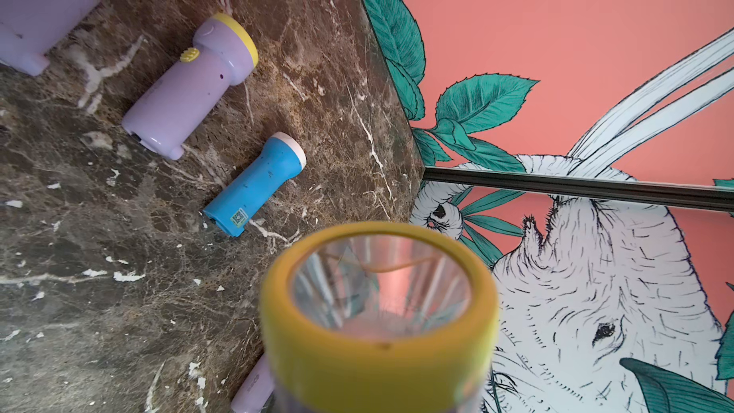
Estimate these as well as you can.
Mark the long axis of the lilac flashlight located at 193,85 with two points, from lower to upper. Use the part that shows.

141,144 and 243,28

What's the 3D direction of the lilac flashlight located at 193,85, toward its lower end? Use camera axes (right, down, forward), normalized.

[-0.45, 0.82, -0.36]

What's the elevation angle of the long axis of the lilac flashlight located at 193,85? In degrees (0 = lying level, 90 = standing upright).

5 degrees

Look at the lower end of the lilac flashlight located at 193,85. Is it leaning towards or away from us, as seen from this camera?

towards

